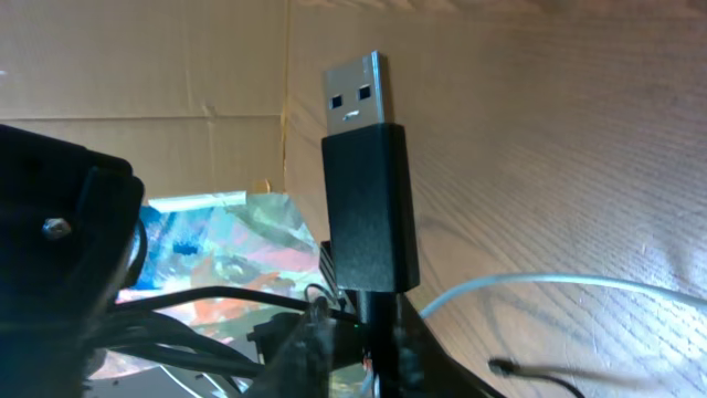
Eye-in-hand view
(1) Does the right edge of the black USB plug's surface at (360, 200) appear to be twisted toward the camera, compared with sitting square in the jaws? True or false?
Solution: True.
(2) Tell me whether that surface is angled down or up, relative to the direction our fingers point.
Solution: Up.
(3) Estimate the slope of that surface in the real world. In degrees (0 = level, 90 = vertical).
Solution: 30 degrees.
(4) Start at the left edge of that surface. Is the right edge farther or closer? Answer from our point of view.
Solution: Closer.
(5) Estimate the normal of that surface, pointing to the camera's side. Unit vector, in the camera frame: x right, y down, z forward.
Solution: [-0.59, 0.11, -0.80]
